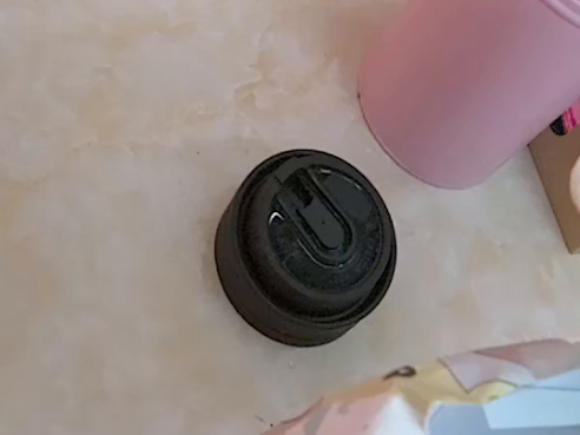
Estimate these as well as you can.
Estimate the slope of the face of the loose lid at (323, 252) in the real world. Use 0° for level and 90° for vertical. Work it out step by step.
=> Normal (right, down, forward): x=0.38, y=-0.34, z=-0.86
Up: x=0.38, y=-0.45, z=-0.81
Result: 7 degrees
